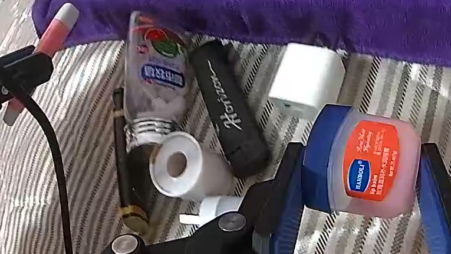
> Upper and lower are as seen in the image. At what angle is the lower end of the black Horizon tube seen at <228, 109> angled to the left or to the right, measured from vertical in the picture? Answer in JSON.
{"direction": "right", "degrees": 21}
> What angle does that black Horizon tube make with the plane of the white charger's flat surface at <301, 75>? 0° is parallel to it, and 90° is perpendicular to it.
0 degrees
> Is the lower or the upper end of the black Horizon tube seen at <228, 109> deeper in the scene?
the upper end
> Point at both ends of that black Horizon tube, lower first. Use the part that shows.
<256, 175> and <204, 42>
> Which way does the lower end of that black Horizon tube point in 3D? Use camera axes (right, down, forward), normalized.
x=0.31, y=0.82, z=-0.48
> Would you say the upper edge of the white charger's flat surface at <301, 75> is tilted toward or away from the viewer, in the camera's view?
away
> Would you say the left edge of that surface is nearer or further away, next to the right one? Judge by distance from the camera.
further away
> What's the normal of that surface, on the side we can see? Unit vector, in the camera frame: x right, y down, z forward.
x=-0.47, y=-0.31, z=-0.83
